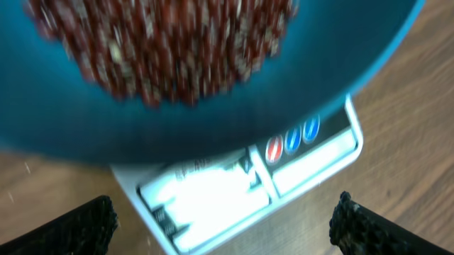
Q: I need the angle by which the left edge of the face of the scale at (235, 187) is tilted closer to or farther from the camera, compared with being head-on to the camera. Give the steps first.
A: Normal (right, down, forward): x=0.22, y=0.14, z=-0.97
Result: 16 deg closer to the camera
